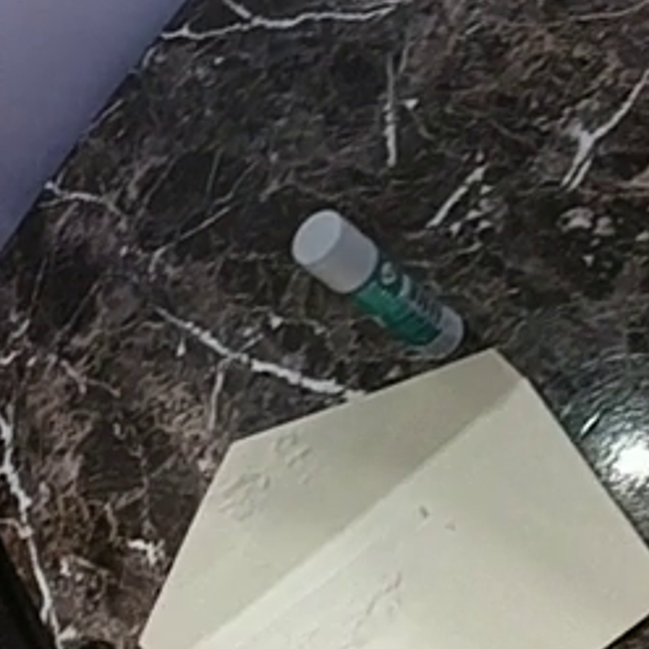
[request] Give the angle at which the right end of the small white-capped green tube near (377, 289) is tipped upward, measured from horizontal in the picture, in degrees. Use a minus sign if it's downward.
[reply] -39
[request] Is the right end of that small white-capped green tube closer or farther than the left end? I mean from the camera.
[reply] Farther
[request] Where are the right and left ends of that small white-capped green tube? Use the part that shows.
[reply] (455, 351) and (299, 225)
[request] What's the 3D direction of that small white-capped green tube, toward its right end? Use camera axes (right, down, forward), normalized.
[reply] [0.62, 0.44, 0.65]
